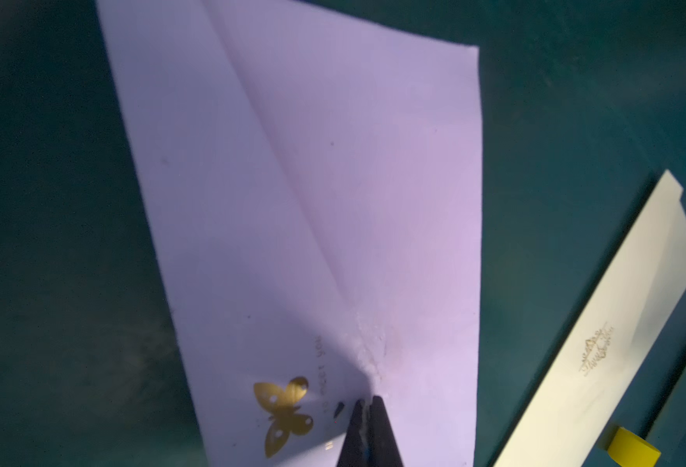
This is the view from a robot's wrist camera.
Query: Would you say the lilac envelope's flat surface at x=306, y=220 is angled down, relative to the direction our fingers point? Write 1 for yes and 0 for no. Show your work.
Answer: Normal (right, down, forward): (0.27, 0.19, -0.94)
Fingers: (0.09, -0.40, 0.91)
Result: 0
